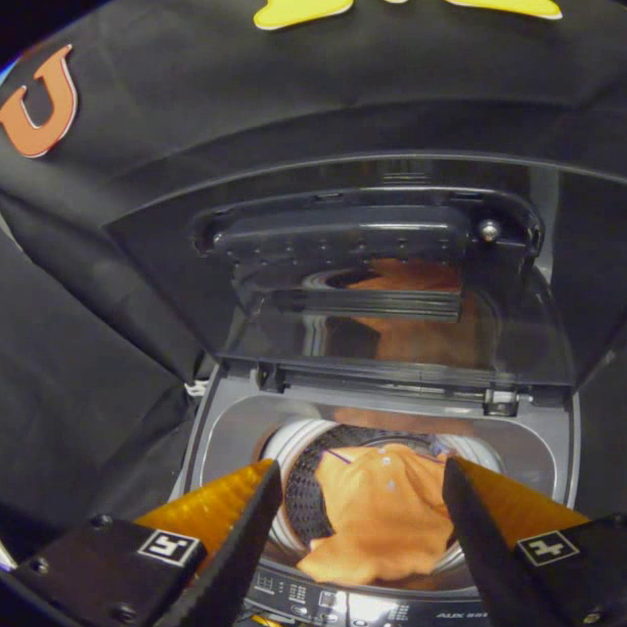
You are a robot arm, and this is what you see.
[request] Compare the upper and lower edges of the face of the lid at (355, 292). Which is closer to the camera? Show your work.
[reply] Normal (right, down, forward): (-0.26, 0.76, -0.60)
Result: upper
